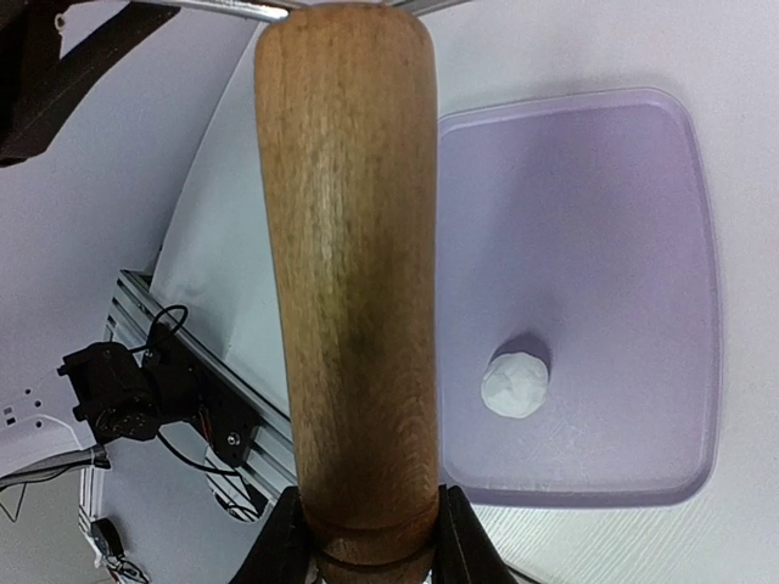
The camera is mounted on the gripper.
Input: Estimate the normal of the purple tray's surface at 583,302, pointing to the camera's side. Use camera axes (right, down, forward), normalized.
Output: x=-0.43, y=-0.05, z=-0.90
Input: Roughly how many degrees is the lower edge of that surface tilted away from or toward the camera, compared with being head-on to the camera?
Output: 1° toward the camera
